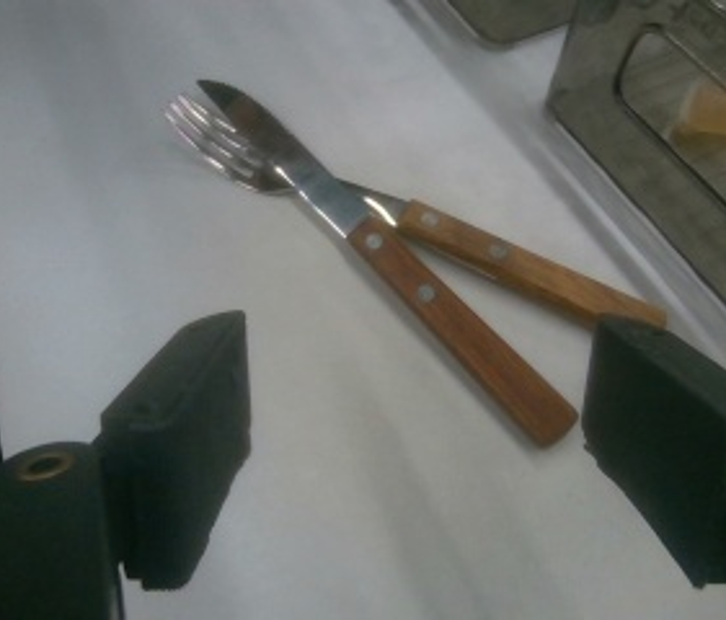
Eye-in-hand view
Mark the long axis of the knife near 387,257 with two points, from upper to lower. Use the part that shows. 205,75 and 562,433
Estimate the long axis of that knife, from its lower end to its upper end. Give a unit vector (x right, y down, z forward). [-0.62, -0.68, 0.40]
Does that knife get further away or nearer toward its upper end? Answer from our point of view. further away
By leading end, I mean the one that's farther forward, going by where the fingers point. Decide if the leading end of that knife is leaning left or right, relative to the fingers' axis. left
